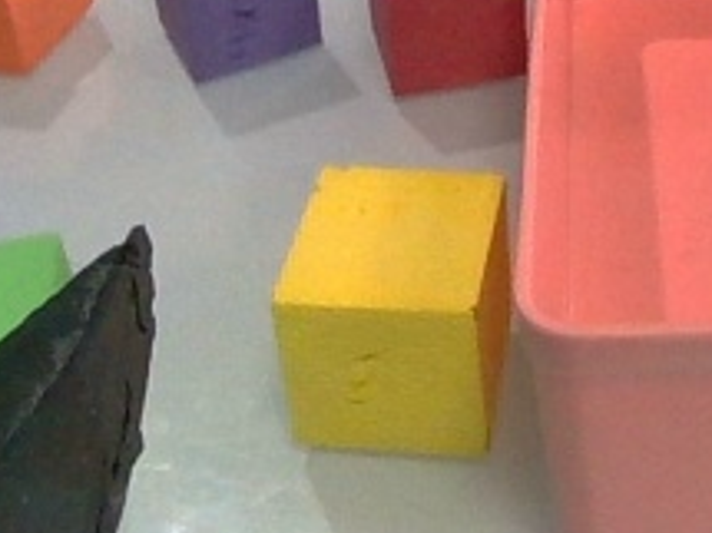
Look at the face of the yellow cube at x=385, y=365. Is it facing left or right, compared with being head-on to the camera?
Left
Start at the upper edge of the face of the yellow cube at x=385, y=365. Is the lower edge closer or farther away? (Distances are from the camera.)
Farther away
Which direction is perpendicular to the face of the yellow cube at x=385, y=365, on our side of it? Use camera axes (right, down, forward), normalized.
(-0.23, 0.70, -0.68)
